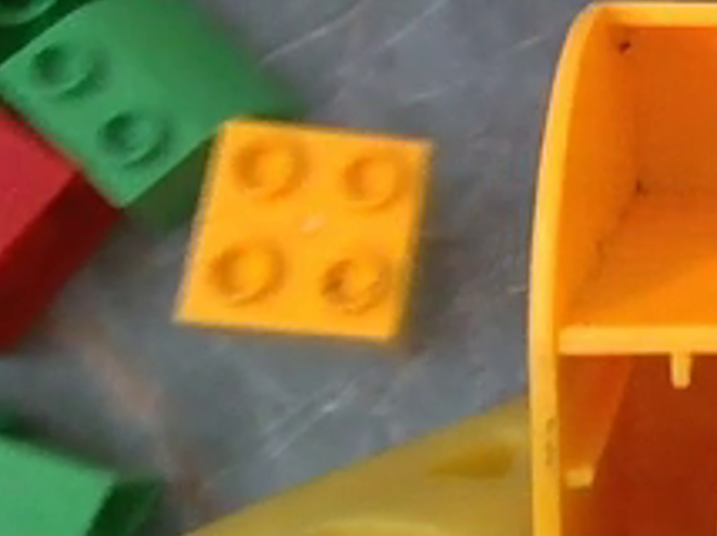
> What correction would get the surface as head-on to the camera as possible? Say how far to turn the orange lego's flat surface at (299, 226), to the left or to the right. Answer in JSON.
{"turn": "right", "degrees": 6}
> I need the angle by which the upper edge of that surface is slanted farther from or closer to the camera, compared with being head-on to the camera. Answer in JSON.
{"direction": "farther", "degrees": 11}
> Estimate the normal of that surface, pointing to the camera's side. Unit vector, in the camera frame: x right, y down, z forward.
(-0.07, -0.15, -0.99)
